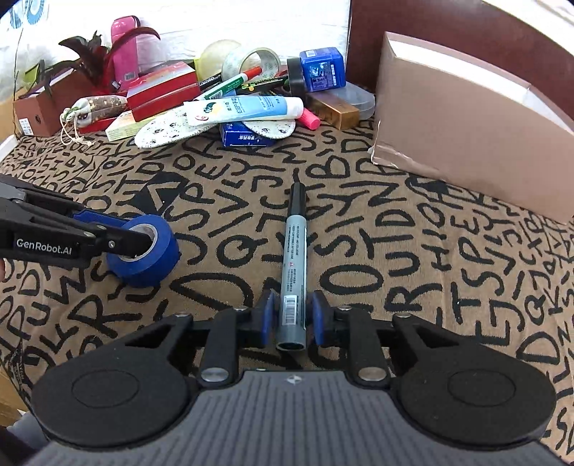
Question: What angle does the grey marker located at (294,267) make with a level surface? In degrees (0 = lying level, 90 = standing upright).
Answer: 7 degrees

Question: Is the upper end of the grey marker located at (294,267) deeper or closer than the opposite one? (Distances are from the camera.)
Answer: deeper

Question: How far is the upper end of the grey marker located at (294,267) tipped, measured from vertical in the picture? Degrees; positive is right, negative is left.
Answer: 2

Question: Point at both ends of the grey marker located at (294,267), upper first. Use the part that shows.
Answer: (297,182) and (291,351)

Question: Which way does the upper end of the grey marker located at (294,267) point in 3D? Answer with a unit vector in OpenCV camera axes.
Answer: x=0.04, y=-0.67, z=0.74

